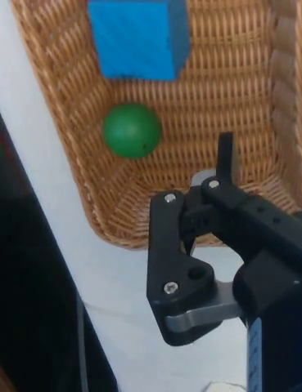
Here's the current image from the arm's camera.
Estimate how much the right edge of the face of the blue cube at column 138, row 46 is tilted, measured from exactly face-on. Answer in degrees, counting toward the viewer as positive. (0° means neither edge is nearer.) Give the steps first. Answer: Normal (right, down, forward): (-0.25, 0.62, -0.75)
Result: 18
